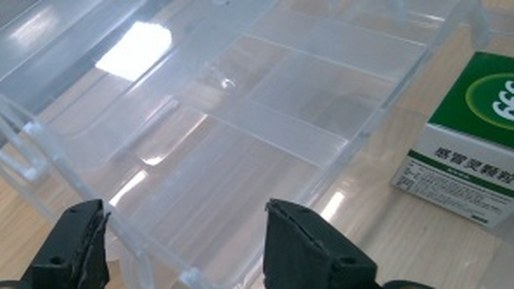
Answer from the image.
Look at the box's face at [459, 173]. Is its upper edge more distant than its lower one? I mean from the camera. no
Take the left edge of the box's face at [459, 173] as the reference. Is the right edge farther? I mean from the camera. no
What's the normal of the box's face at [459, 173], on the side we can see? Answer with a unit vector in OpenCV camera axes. x=-0.55, y=0.62, z=-0.56
